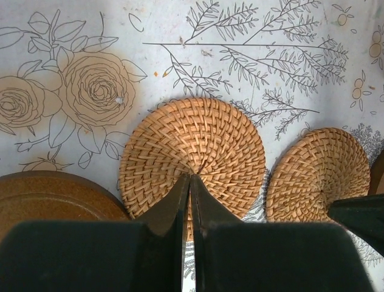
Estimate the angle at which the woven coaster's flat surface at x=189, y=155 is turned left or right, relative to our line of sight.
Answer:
Right by 16 degrees.
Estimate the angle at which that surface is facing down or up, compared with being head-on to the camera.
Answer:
Down by 16 degrees.
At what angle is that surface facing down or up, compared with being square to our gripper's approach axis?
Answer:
Up by 36 degrees.
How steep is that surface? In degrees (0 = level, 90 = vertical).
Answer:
3 degrees.
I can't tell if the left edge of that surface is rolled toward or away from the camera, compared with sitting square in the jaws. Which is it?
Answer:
Toward.
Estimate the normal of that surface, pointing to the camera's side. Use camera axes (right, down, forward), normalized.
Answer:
x=0.28, y=0.22, z=-0.93
